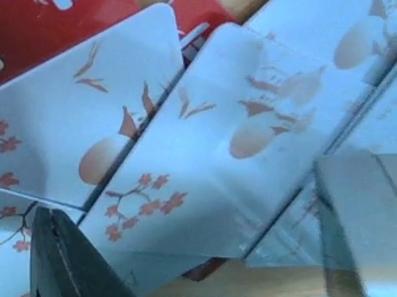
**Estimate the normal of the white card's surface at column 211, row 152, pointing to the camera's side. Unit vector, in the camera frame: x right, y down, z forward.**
(0.58, 0.62, -0.54)

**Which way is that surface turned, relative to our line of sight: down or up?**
Down

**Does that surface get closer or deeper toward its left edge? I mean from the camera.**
Closer

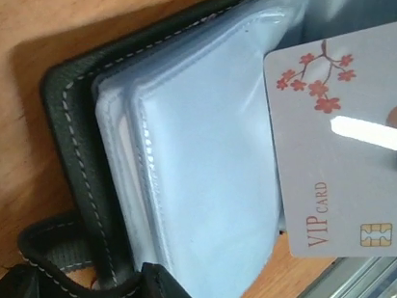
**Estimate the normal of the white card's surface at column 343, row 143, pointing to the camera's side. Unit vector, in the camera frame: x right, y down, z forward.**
(0.00, 0.56, -0.83)

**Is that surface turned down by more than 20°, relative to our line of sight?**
Yes

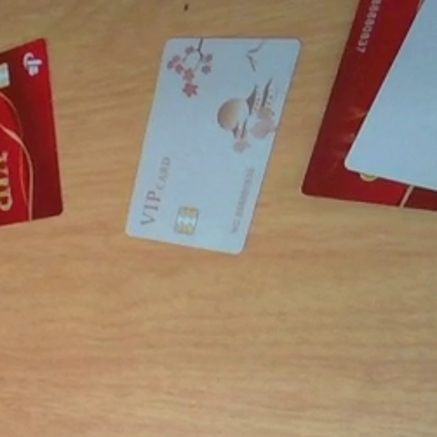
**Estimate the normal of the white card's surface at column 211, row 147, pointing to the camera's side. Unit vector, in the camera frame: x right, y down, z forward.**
(-0.23, 0.01, -0.97)

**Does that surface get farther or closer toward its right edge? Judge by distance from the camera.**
Closer

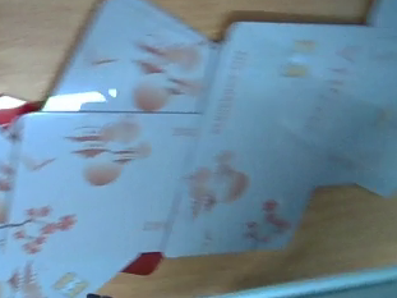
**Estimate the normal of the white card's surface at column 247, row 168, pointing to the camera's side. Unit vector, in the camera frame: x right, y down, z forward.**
(0.52, 0.48, -0.71)

